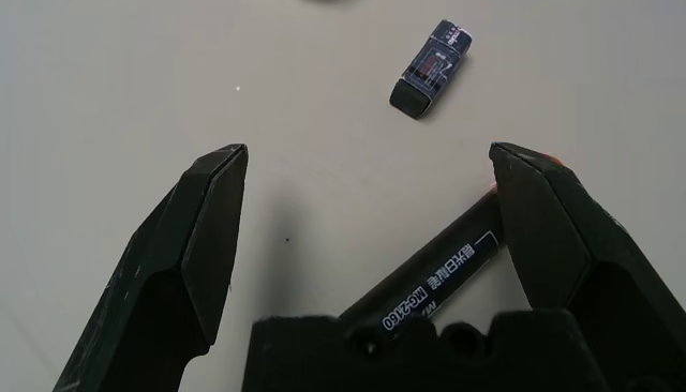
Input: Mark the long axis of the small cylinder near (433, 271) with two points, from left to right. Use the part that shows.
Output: (353, 336) and (511, 206)
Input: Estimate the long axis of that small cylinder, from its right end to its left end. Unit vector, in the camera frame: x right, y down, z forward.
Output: x=-0.80, y=0.54, z=-0.27
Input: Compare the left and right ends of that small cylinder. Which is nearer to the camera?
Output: The left end.
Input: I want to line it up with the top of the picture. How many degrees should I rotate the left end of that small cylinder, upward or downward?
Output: Turn it 39° upward.
